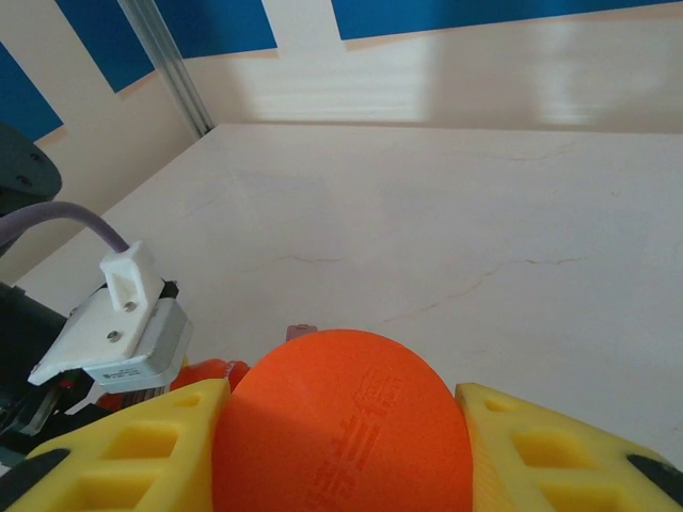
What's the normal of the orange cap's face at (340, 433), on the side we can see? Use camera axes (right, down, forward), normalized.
x=0.04, y=-0.52, z=-0.85
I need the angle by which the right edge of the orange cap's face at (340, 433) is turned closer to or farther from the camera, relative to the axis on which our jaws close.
2 deg farther
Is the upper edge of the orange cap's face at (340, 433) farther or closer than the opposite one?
farther
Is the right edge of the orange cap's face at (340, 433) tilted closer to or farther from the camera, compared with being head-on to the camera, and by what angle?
2 deg farther
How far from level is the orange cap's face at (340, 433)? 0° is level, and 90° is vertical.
24 deg
